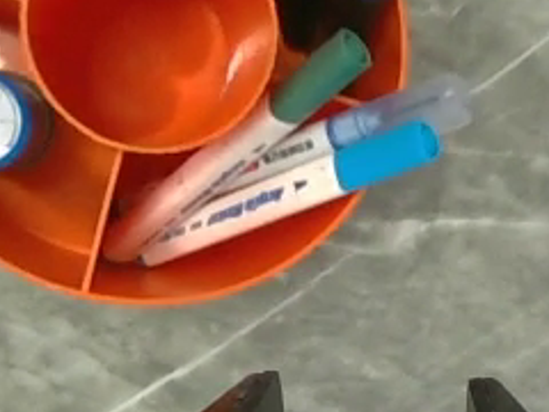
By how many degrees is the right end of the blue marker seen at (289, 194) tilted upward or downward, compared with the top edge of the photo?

21 degrees up

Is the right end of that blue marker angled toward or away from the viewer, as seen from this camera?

toward

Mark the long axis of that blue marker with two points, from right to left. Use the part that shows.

(437, 135) and (137, 254)

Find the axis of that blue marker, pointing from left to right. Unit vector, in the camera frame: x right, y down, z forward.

(0.76, -0.30, -0.57)

